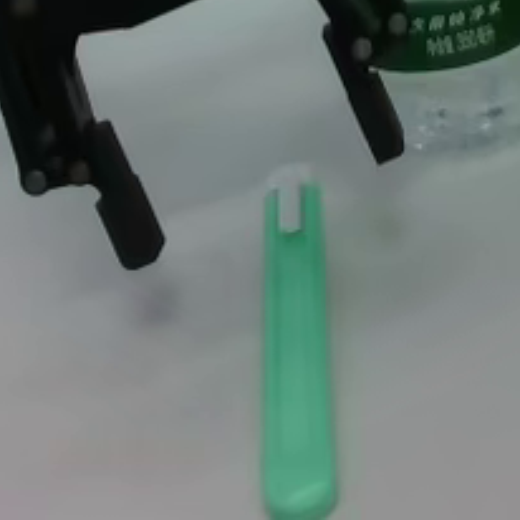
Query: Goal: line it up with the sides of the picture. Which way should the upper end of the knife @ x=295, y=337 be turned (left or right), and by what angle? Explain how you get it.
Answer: Ends: upper x=290, y=167; lower x=300, y=519
Result: Turn it 2 degrees right
